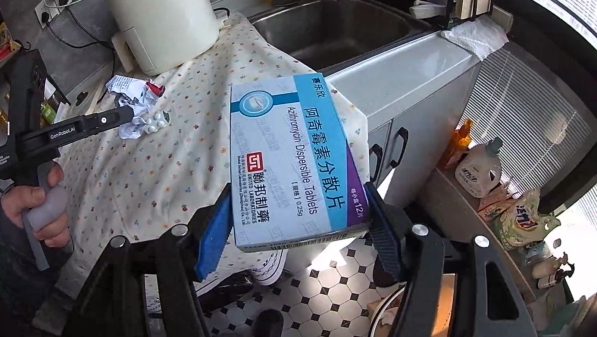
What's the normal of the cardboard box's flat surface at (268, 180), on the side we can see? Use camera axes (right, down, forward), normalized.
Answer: [-0.04, -0.42, -0.91]
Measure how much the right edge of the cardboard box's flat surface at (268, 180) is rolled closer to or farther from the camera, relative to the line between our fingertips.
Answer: closer to the camera by 3 degrees
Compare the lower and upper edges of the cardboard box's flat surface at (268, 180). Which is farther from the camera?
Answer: the upper edge
